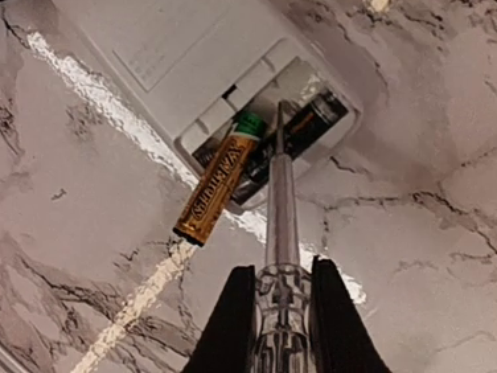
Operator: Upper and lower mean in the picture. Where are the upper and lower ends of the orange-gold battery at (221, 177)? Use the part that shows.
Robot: (254, 114) and (187, 239)
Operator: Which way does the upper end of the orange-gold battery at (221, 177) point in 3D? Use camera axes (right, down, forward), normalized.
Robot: x=0.45, y=-0.87, z=0.20
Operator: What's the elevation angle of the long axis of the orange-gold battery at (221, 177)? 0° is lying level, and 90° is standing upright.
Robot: 34 deg.
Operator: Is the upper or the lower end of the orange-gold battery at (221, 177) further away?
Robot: The upper end.
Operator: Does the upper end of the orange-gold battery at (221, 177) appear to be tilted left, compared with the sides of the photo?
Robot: No.
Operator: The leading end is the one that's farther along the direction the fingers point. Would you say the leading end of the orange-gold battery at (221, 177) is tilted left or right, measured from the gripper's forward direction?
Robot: Right.
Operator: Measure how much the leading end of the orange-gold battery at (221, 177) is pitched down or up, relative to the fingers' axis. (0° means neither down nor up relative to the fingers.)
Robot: 32 deg up.
